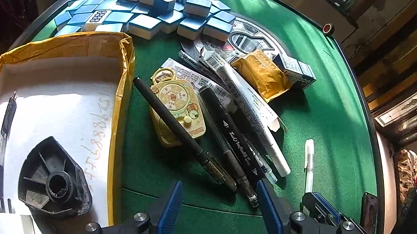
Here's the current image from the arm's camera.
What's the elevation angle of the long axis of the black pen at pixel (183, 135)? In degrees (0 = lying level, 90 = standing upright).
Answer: 13 deg
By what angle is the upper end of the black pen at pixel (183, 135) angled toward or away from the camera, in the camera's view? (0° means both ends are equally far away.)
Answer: 4 deg toward the camera
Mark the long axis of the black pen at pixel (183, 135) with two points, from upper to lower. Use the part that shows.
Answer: (134, 77) and (234, 191)
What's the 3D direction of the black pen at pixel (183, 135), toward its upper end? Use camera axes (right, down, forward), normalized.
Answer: [-0.64, -0.76, -0.08]
